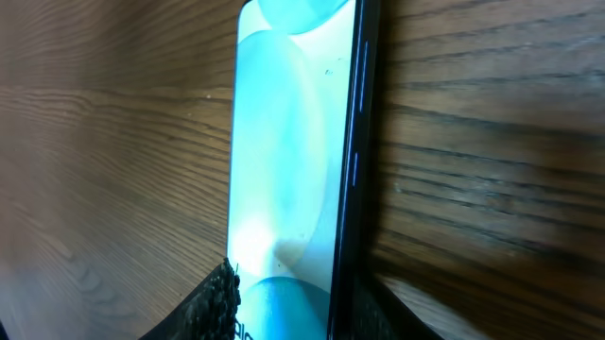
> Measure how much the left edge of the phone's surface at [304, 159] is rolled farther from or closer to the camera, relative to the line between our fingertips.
farther from the camera by 36°
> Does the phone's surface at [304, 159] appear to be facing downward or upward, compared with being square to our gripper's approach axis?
upward
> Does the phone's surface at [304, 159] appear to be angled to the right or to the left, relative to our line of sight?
to the left
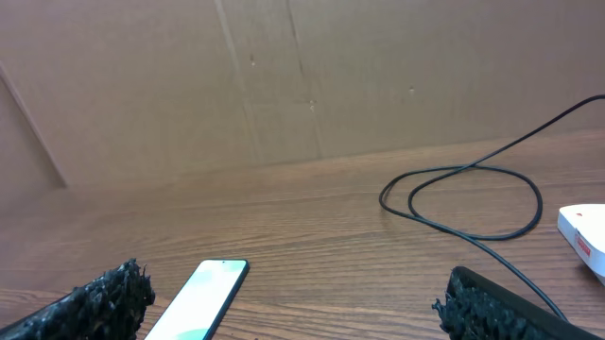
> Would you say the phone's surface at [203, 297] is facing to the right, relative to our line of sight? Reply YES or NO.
NO
